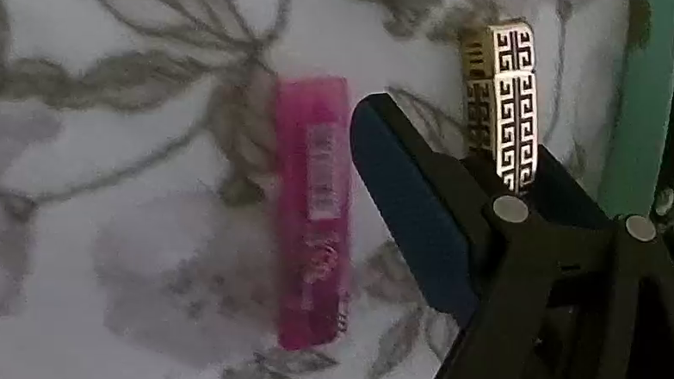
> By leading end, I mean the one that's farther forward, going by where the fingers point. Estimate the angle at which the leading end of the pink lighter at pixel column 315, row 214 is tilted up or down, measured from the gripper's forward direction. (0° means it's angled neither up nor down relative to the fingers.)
up by 62 degrees
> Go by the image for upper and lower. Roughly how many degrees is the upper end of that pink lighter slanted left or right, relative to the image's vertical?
0 degrees
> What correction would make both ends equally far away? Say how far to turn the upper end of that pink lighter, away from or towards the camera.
turn it away from the camera by 18 degrees
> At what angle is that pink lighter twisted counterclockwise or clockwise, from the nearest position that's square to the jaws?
counterclockwise by 3 degrees
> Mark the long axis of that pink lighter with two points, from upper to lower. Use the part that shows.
column 310, row 78 and column 311, row 348
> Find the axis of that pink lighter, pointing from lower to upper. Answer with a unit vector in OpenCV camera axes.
(-0.04, -0.97, -0.24)
